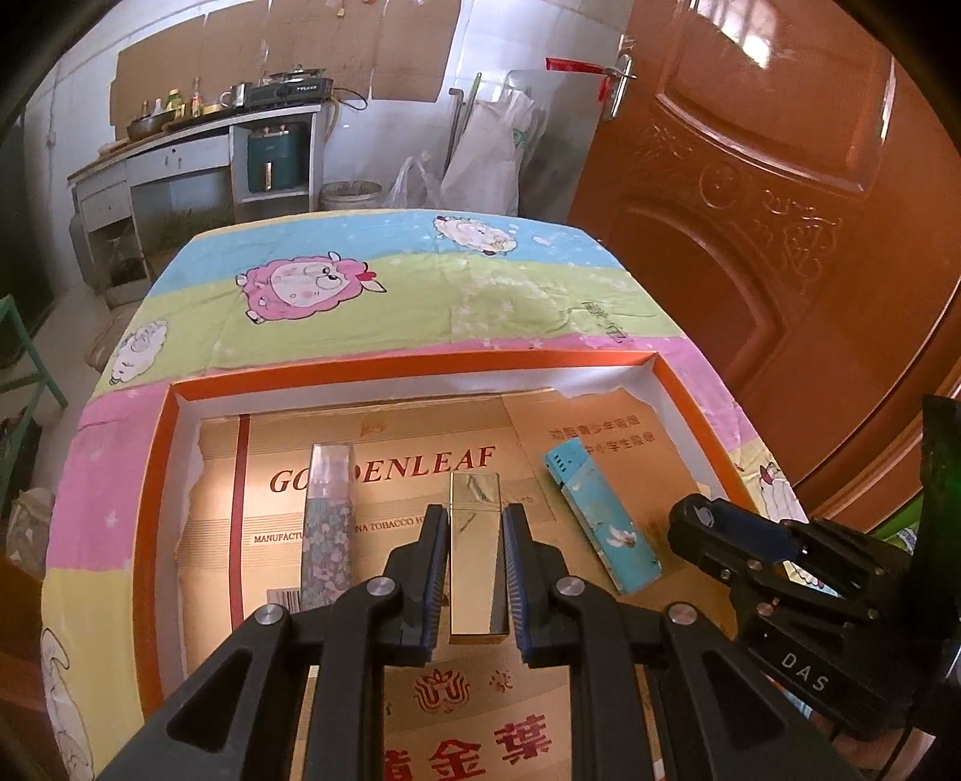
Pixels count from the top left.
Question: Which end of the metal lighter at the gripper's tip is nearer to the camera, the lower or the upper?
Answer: Lower.

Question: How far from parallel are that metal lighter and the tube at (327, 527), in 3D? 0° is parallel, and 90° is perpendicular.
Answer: 8°.

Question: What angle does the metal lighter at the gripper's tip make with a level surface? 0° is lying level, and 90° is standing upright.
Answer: 1°.

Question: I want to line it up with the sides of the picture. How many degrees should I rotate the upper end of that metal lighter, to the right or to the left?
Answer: Turn it right by 1°.

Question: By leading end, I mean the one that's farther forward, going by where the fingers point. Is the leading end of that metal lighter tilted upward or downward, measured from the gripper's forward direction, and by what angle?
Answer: Up by 36°.

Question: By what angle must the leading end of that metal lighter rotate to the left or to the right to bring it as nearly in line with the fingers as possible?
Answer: Turn it right by 1°.

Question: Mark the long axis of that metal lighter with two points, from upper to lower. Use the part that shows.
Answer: (475, 470) and (479, 640)

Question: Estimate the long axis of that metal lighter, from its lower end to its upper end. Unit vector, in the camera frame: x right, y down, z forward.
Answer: x=-0.02, y=-0.73, z=0.69

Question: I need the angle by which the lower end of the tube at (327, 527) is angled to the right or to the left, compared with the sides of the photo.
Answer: Left by 2°.

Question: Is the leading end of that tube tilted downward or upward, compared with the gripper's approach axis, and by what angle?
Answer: Up by 35°.

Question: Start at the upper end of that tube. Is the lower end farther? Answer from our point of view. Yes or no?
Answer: No.

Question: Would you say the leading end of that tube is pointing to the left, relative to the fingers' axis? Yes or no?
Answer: Yes.

